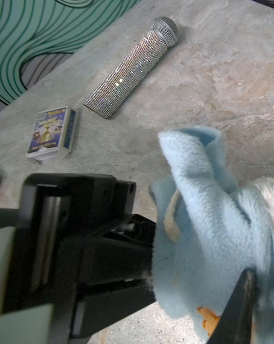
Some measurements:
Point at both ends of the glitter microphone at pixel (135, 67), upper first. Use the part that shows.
(174, 22) and (96, 113)
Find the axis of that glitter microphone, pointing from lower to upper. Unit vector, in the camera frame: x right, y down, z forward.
(0.53, -0.84, -0.06)
